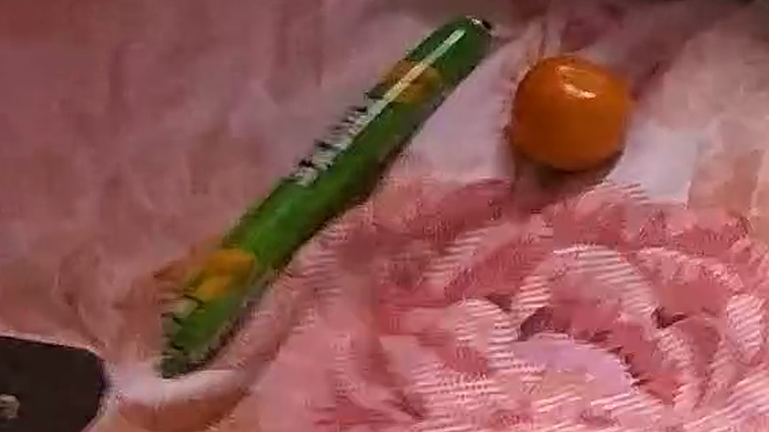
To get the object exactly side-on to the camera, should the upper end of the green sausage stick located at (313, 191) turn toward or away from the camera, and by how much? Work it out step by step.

Ends: upper (484, 23); lower (155, 367)
Axis, lower to upper (right, down, forward): (0.63, -0.67, 0.41)
Result: turn it 23° toward the camera

